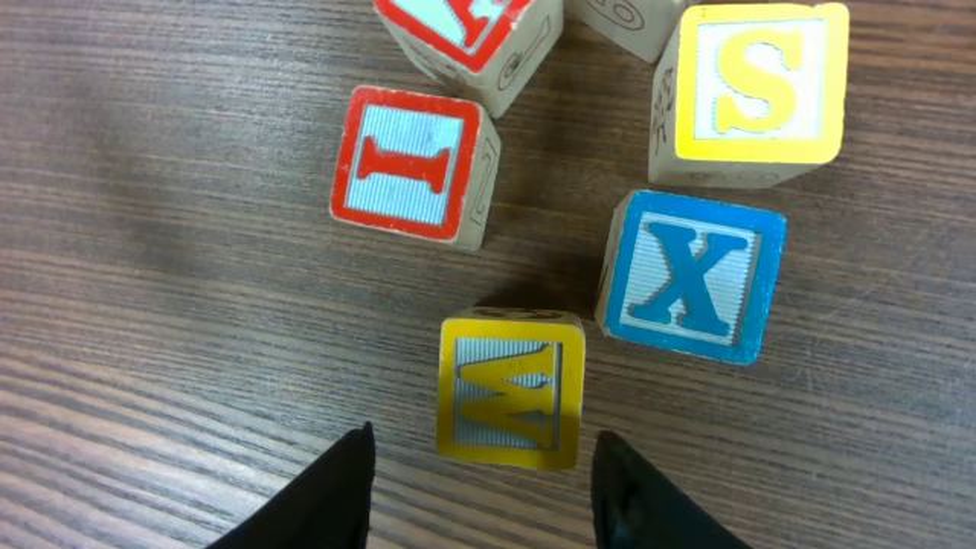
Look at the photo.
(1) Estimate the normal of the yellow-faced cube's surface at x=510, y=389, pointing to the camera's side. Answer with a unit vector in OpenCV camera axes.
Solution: (-0.16, 0.03, -0.99)
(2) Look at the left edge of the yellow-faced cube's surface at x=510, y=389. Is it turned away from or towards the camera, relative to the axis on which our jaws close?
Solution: Away from the camera.
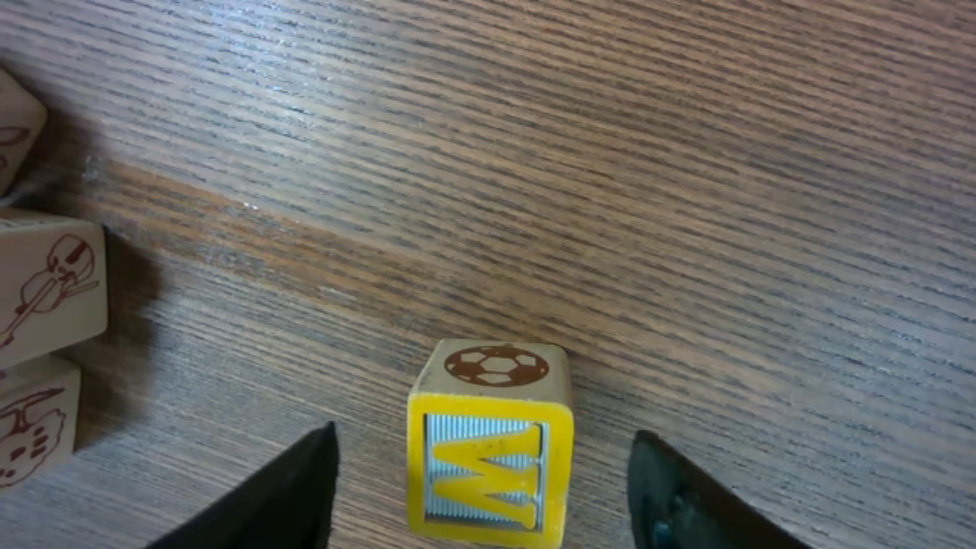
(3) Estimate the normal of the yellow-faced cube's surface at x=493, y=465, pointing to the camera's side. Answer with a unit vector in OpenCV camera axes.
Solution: (-0.11, 0.18, -0.98)
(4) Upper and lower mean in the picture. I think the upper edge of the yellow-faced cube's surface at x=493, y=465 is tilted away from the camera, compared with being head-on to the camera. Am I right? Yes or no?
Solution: No.
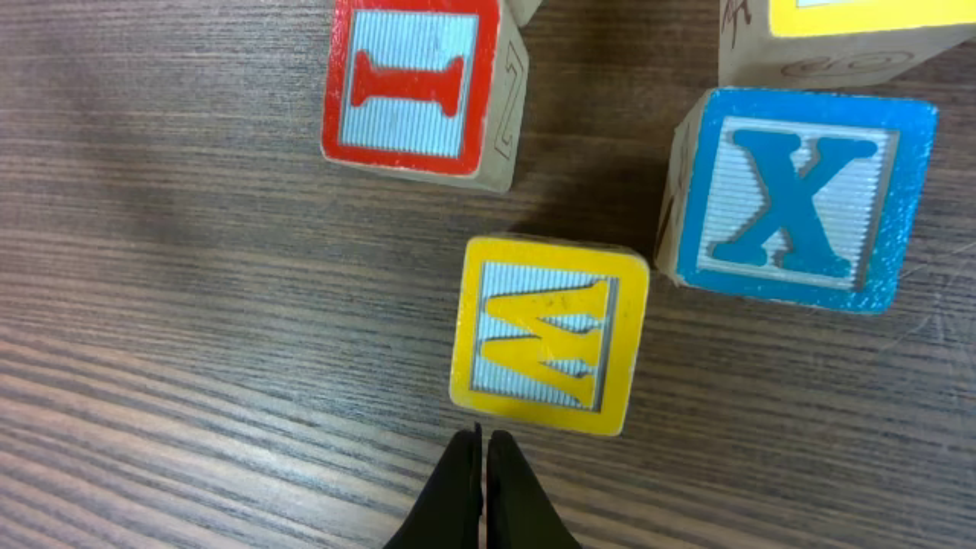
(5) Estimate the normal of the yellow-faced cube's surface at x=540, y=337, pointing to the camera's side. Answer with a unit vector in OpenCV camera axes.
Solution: (-0.23, 0.11, -0.97)
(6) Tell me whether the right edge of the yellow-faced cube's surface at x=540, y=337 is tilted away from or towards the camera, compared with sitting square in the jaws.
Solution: Towards the camera.
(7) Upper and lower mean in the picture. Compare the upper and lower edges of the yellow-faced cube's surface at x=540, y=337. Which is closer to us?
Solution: The upper edge.
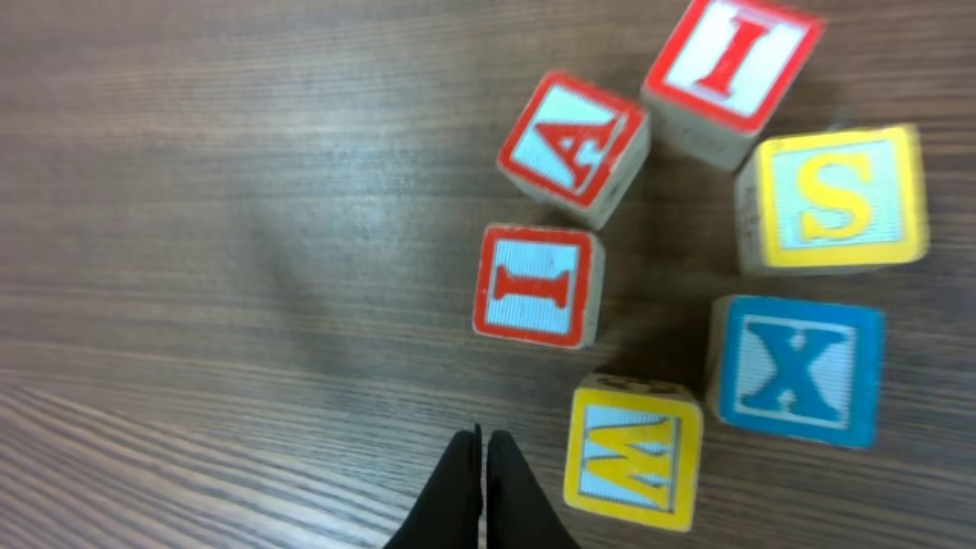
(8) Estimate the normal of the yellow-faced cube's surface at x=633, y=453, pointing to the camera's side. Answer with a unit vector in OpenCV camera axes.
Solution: (-0.31, -0.06, -0.95)
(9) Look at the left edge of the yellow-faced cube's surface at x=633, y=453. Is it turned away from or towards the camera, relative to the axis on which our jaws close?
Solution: Away from the camera.
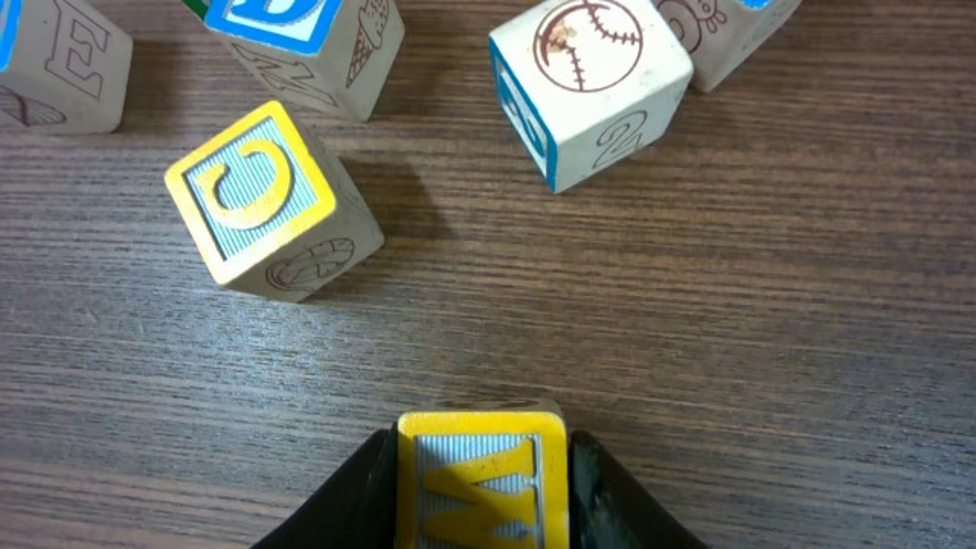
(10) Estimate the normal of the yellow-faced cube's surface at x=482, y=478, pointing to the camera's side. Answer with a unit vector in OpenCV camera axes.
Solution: (-0.06, -0.10, -0.99)
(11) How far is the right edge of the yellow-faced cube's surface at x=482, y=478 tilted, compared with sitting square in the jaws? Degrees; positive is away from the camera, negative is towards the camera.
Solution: -4
